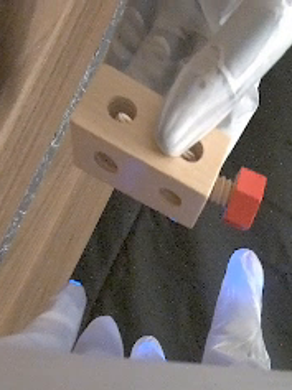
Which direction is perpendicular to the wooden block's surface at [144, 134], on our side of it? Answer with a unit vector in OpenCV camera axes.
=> (0.13, -0.47, -0.87)
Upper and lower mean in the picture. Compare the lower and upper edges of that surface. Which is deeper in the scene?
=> the upper edge
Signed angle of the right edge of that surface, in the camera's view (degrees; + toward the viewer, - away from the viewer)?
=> -9
